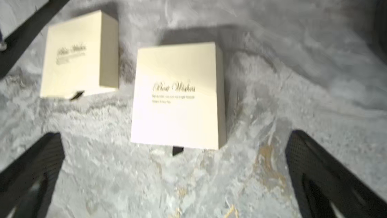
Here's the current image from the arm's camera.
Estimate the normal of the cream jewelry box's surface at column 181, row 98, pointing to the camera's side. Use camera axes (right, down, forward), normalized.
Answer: (-0.29, -0.02, -0.96)
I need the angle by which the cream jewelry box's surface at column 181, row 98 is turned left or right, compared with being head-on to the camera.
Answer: 20° left
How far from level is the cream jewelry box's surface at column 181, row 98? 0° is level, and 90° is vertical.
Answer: 1°
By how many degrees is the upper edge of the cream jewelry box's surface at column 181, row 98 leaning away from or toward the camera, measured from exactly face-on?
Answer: 4° away
